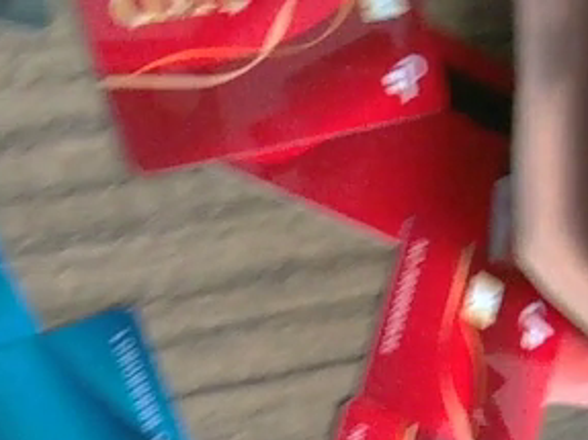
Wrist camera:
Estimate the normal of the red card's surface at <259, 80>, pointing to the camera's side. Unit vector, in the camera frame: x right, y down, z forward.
[0.55, -0.27, -0.79]
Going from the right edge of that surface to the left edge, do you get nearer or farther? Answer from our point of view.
nearer
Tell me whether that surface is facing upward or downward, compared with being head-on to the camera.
upward
